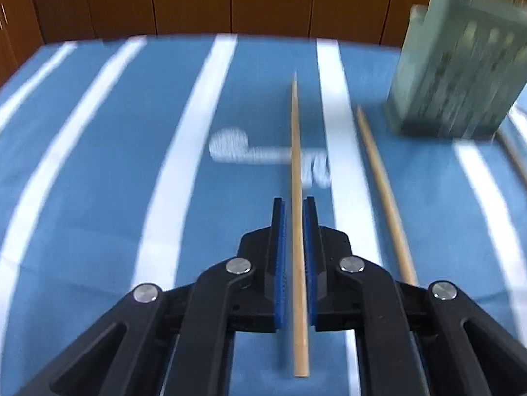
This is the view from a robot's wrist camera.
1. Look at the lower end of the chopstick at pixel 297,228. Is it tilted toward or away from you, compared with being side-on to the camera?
toward me
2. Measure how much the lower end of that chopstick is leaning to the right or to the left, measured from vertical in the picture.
to the right by 1 deg
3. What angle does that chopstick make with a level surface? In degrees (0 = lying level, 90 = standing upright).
1 deg
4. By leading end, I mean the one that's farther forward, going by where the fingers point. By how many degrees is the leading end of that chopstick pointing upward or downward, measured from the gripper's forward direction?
upward by 28 deg
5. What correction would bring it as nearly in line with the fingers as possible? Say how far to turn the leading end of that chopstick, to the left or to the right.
0 deg
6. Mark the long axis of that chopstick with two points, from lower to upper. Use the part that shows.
300,377 and 293,75
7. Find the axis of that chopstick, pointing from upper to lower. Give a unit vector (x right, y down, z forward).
(-0.05, 0.82, -0.57)
